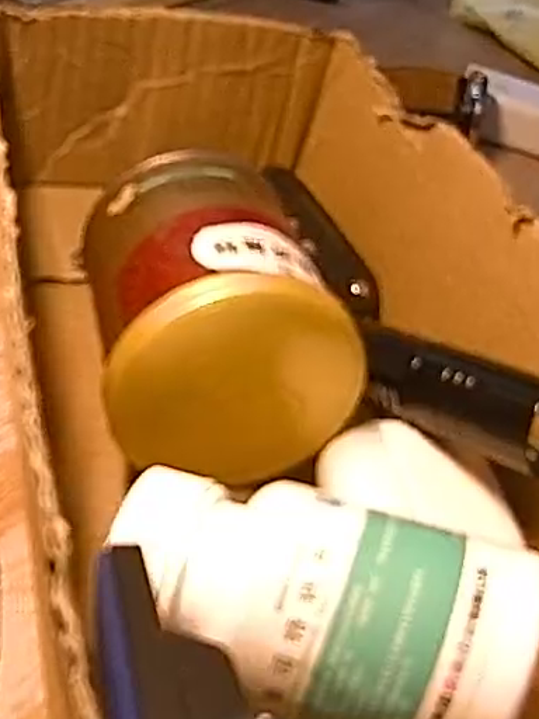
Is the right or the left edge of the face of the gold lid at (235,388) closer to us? Left.
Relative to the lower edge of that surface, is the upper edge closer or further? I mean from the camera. Closer.
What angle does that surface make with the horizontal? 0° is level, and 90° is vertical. 77 degrees.
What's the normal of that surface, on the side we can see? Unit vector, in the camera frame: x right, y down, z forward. [0.23, 0.49, -0.84]
